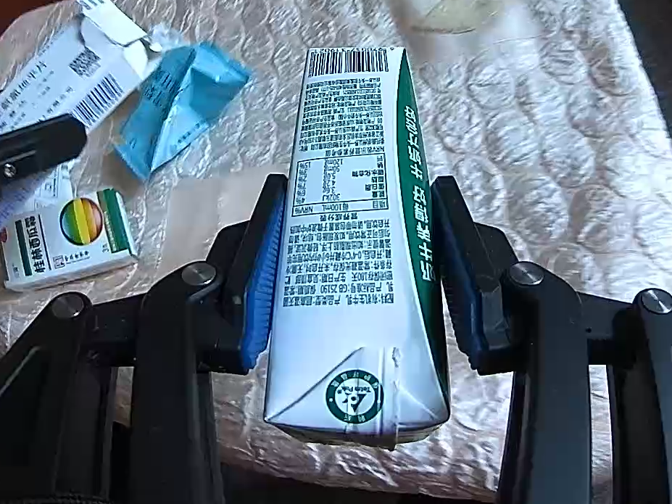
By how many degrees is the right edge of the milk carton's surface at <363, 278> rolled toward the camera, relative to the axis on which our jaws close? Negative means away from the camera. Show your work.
Normal (right, down, forward): x=-0.06, y=-0.49, z=-0.87
Line between the fingertips: x=1.00, y=0.01, z=-0.03
Result: 2
